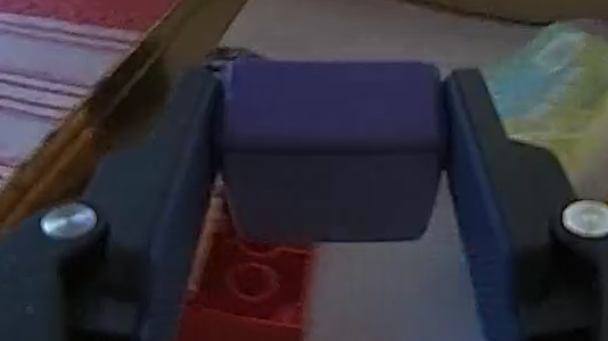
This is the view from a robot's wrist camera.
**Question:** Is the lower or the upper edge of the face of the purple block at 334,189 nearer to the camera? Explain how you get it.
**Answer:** Normal (right, down, forward): x=-0.04, y=0.83, z=-0.56
Result: the upper edge

